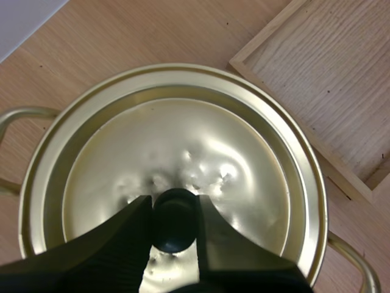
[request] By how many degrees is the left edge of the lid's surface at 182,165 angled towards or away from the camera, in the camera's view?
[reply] 4 degrees away from the camera
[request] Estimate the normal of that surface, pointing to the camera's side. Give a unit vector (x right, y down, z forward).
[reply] (-0.02, -0.01, -1.00)
